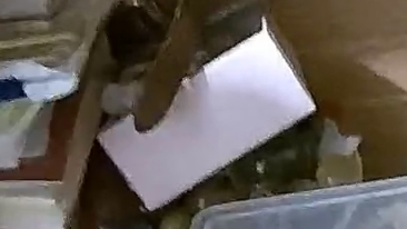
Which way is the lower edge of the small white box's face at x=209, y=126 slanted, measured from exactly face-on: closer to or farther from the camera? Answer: farther
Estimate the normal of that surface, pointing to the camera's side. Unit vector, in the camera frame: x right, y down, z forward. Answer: x=-0.02, y=0.32, z=-0.95
